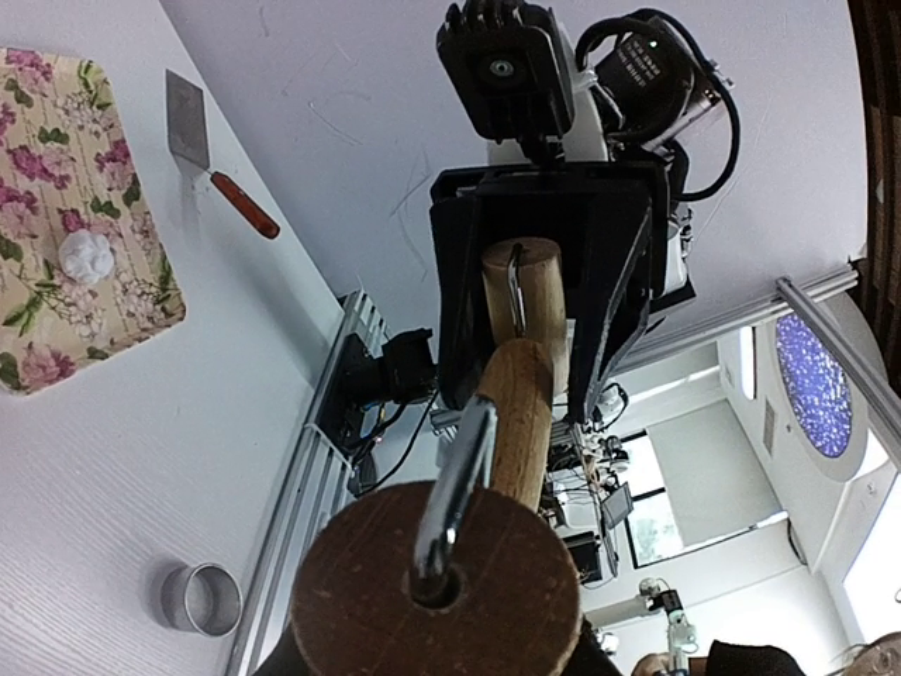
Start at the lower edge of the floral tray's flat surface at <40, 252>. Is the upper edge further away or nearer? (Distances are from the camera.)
Further away
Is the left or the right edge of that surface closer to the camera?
Left
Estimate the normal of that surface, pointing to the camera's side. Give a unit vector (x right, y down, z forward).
x=0.91, y=-0.31, z=-0.26
